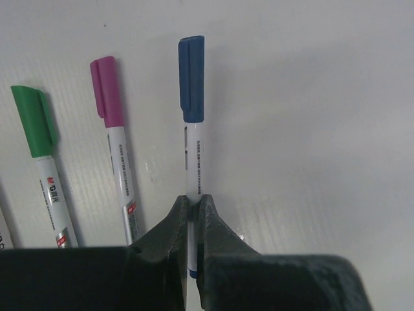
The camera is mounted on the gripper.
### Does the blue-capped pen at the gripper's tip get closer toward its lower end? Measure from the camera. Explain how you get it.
Ends: lower (x=193, y=277); upper (x=192, y=35)
Axis, upper to lower (right, down, forward): [-0.01, 0.96, 0.28]
Result: no

